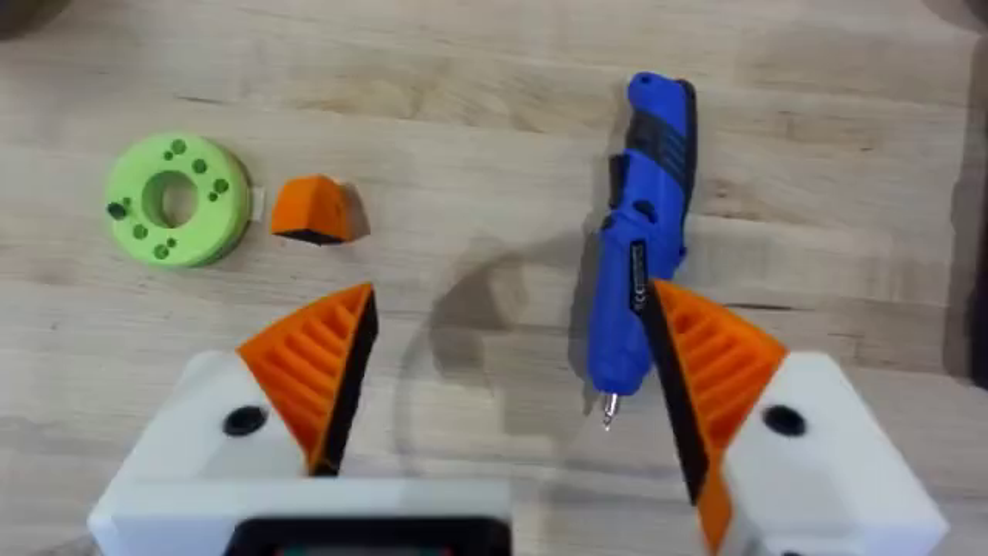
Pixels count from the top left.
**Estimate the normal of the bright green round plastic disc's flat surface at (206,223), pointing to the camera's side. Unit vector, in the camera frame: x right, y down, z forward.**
x=-0.03, y=-0.02, z=-1.00

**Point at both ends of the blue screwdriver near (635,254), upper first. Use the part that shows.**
(674,75) and (598,425)

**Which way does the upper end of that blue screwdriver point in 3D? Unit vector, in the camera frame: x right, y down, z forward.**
x=0.23, y=-0.97, z=0.05

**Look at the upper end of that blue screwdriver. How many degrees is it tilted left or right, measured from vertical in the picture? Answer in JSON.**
{"direction": "right", "degrees": 12}

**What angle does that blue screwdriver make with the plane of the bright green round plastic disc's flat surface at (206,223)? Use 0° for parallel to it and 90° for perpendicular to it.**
2°

